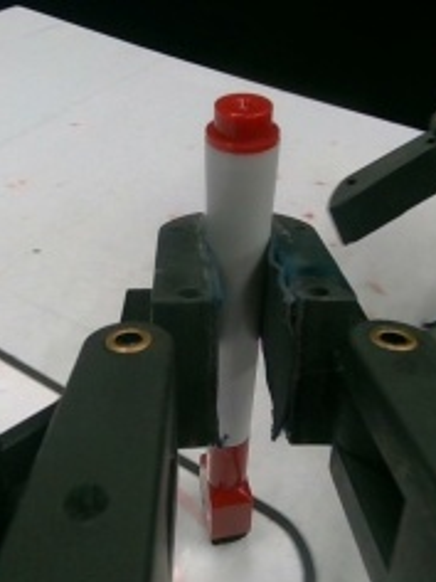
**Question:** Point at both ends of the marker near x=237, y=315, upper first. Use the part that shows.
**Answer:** x=247, y=94 and x=226, y=542

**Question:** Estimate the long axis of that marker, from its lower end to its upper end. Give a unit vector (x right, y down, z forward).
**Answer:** [0.02, -0.87, -0.50]

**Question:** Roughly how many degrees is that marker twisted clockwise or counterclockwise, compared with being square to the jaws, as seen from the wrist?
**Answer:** 0°

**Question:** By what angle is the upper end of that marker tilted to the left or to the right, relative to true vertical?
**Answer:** to the left by 10°

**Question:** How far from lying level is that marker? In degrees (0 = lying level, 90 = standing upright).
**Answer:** 76°

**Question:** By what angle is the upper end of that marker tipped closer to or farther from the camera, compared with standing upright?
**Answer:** farther from the camera by 11°

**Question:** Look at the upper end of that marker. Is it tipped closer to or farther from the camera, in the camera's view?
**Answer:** closer to the camera

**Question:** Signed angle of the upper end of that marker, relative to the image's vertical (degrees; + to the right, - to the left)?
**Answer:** 3

